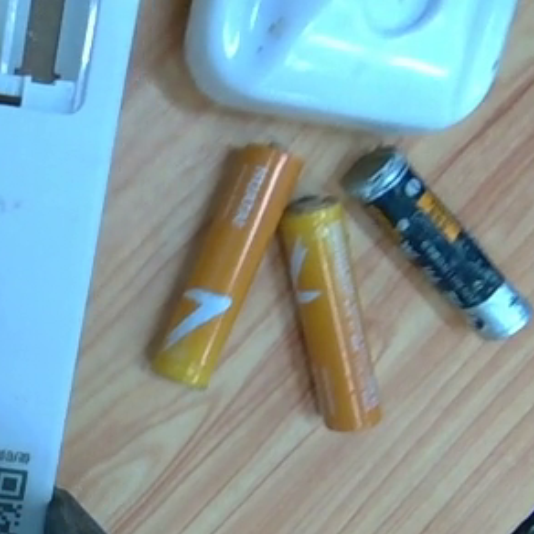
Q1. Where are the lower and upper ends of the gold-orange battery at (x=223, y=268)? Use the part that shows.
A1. (x=177, y=382) and (x=273, y=144)

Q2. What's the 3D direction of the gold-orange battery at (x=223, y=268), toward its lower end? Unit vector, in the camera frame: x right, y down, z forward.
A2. x=-0.34, y=0.93, z=-0.12

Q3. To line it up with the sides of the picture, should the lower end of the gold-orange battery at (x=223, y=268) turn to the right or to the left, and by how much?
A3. turn it right by 22 degrees

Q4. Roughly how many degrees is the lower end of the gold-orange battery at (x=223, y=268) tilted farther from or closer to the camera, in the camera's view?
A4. closer by 6 degrees

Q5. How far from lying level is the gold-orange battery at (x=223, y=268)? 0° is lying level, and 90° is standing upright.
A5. 3 degrees

